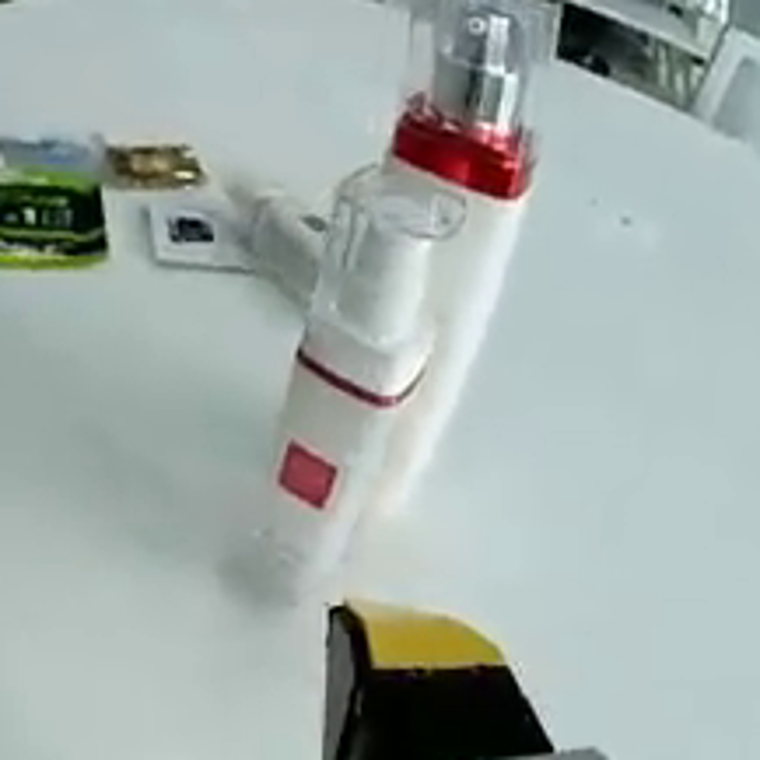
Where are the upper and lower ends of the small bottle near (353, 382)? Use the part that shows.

(400, 170) and (280, 587)

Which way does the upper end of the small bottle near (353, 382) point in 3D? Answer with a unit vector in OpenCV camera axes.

x=0.26, y=-0.82, z=-0.52

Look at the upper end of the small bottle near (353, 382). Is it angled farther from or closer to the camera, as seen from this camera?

closer

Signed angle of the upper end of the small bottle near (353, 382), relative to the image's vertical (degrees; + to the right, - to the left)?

16

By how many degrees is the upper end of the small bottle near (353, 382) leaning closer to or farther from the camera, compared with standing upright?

4 degrees farther

